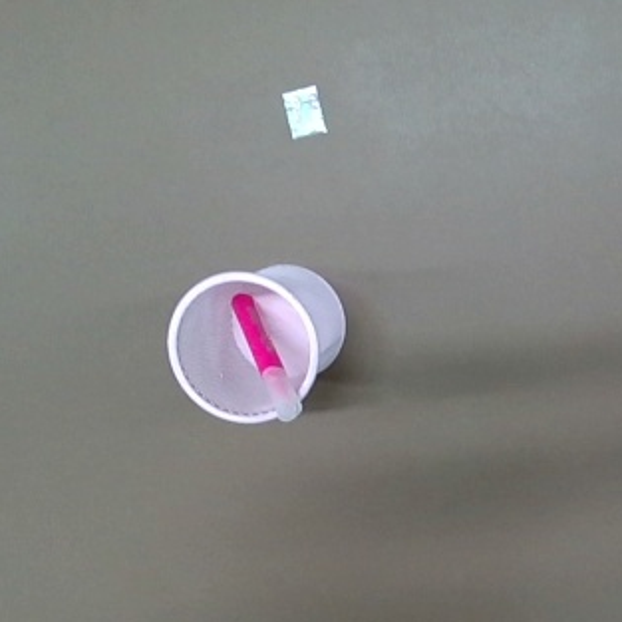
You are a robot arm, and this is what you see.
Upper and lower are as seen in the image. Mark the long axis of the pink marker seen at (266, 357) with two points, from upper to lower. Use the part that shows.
(237, 294) and (293, 419)

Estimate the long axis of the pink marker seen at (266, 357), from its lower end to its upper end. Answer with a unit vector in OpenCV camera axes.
x=-0.29, y=-0.52, z=0.80

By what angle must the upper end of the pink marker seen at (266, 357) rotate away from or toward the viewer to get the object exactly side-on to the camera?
turn it 52 degrees toward the viewer

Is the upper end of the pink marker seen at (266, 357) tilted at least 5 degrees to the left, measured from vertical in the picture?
yes

